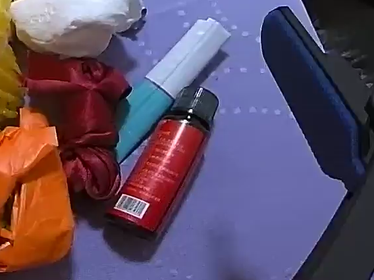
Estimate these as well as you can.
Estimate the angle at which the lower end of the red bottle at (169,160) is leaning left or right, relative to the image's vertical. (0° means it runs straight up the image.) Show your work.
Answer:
Ends: lower (131,229); upper (203,88)
Result: Left by 27°
